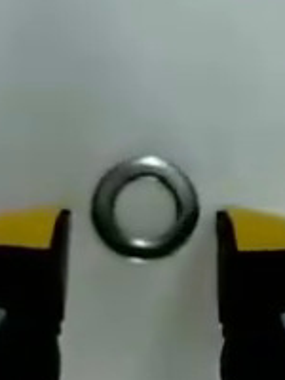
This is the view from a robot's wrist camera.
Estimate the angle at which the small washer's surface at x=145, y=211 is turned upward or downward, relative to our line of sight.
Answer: Down by 6°.
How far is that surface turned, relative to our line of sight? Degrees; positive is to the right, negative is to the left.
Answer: 3
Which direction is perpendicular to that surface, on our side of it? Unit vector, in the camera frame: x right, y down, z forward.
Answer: (0.04, 0.04, -1.00)
